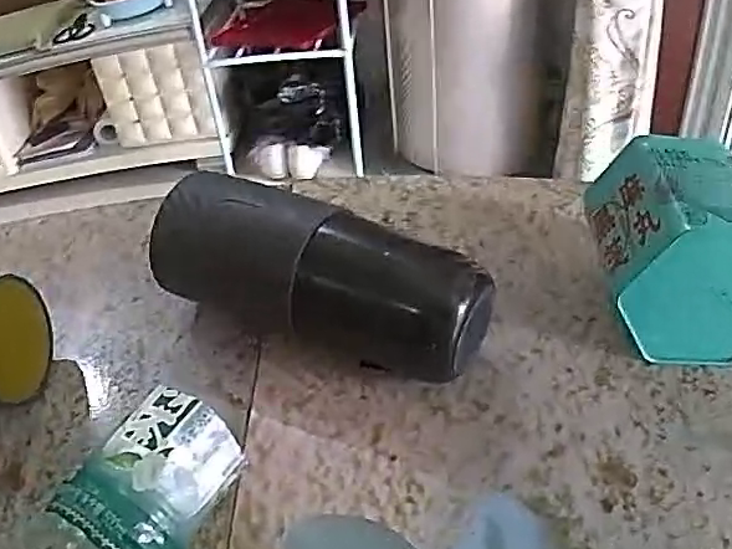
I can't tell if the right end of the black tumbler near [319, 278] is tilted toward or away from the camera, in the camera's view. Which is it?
Toward the camera

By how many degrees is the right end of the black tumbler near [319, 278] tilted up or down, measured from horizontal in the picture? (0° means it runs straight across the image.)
Down by 20 deg

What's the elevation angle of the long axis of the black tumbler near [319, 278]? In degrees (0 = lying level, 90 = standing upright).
7 deg

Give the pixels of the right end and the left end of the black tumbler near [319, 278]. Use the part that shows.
[481, 343] and [155, 222]

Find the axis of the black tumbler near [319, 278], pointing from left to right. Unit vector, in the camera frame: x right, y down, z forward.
(0.88, 0.35, -0.31)

